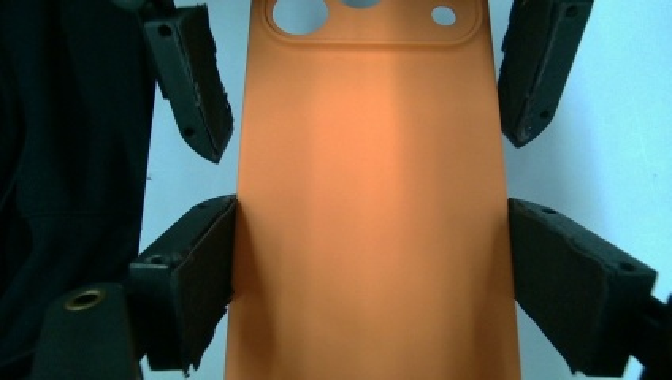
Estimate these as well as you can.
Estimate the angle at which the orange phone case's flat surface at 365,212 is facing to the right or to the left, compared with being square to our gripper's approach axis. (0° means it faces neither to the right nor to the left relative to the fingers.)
0 degrees.
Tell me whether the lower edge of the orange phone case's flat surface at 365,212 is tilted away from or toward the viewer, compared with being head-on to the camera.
Toward the viewer.
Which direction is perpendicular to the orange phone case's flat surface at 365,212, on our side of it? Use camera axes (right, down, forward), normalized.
x=0.00, y=-0.21, z=-0.98
